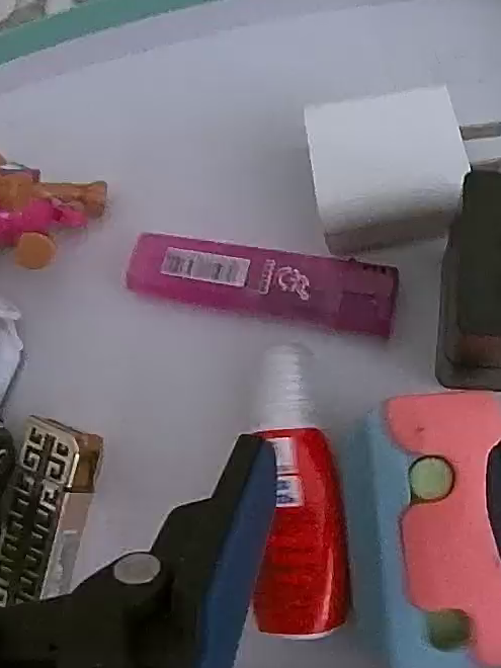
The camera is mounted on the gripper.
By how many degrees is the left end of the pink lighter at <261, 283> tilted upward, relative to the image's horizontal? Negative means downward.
10
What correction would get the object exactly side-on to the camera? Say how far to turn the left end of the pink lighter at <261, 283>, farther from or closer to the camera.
turn it 18 deg closer to the camera
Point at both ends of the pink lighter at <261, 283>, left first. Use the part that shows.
<128, 259> and <395, 307>
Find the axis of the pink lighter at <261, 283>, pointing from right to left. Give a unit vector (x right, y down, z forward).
[-0.94, -0.19, 0.30]
